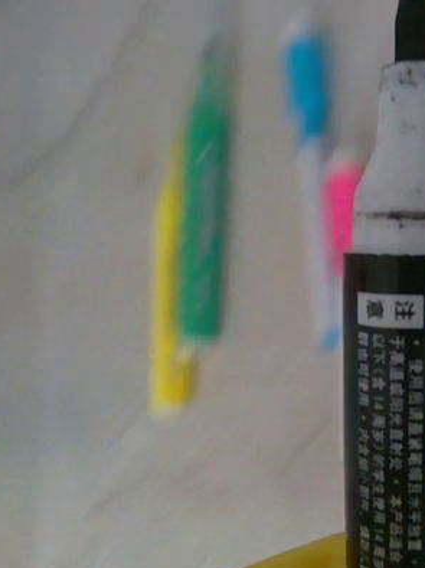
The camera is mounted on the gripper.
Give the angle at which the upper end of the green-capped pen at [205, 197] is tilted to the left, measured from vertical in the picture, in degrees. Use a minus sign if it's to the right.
-3
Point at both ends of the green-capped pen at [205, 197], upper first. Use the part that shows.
[215, 31] and [197, 347]
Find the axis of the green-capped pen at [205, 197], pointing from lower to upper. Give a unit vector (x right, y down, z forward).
(0.07, -0.99, -0.09)
